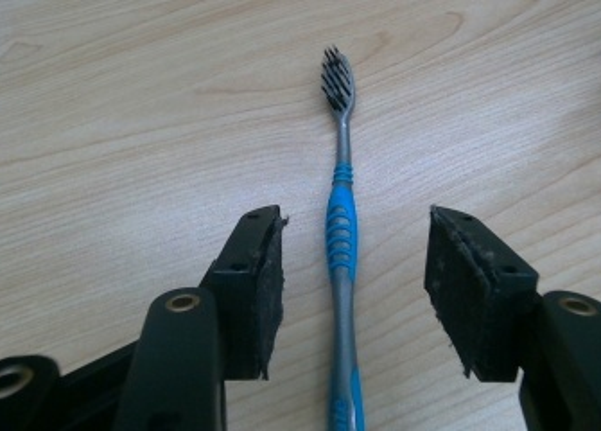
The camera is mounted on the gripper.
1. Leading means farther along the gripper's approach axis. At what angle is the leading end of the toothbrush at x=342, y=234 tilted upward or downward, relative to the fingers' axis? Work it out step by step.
Ends: upper x=342, y=47; lower x=342, y=430
Axis, lower to upper (right, down, forward): x=0.04, y=-0.93, z=0.36
Fingers: x=0.04, y=-0.30, z=0.95
Result: 52 degrees up.
